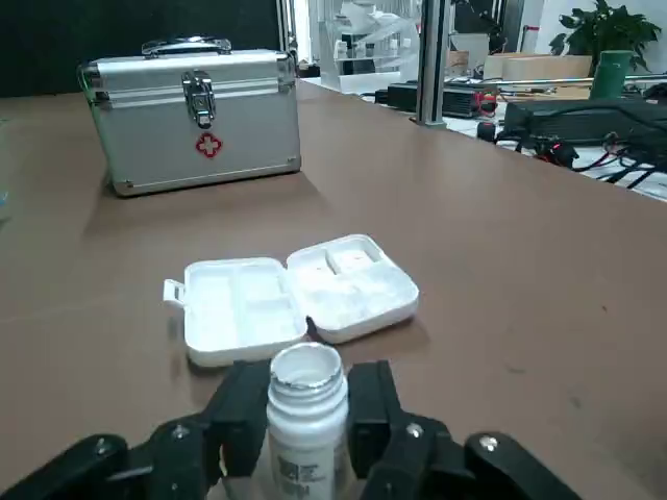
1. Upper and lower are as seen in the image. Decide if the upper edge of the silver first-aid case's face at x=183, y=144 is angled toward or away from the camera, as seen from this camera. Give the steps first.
Normal (right, down, forward): (0.34, 0.44, -0.83)
Result: Toward.
